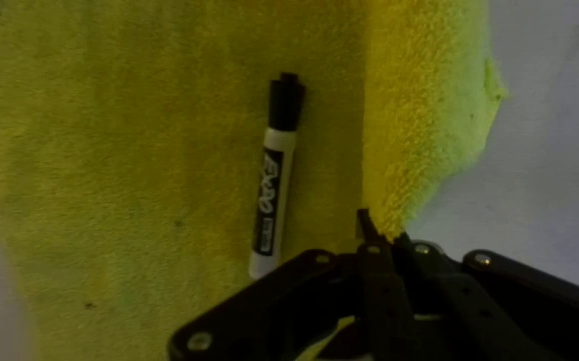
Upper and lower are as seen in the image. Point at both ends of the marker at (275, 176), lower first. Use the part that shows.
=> (261, 279) and (289, 73)
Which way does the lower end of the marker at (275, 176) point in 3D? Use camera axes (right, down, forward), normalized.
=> x=-0.14, y=0.95, z=0.29
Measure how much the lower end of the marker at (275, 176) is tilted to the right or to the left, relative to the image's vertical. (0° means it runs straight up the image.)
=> 8 degrees left
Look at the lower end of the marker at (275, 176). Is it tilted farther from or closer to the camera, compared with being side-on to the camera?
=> farther
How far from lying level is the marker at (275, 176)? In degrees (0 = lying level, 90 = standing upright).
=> 7 degrees
